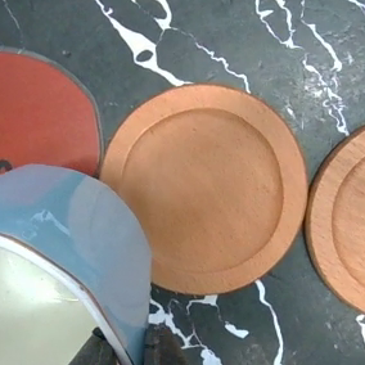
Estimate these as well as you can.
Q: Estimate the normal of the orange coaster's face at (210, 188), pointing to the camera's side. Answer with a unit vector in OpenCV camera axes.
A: (-0.07, 0.05, -1.00)
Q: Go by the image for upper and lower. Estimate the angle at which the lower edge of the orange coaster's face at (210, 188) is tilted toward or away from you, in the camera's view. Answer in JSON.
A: {"direction": "away", "degrees": 3}
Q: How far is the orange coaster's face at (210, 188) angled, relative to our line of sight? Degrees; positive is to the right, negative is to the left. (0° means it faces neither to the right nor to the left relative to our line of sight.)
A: -1
